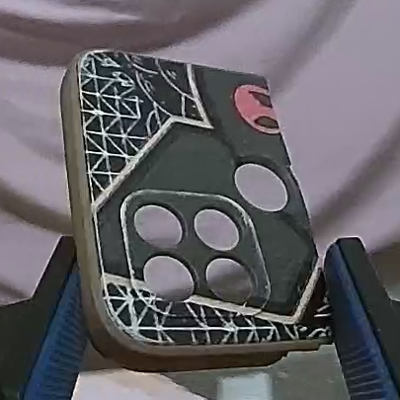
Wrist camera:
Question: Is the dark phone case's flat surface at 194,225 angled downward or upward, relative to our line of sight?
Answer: upward

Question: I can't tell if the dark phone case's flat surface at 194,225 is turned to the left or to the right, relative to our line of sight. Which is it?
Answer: to the right

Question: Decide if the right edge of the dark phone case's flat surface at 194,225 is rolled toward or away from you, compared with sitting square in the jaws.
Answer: away from me

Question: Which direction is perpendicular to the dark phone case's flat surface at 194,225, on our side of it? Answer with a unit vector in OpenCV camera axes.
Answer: x=0.36, y=-0.53, z=-0.77

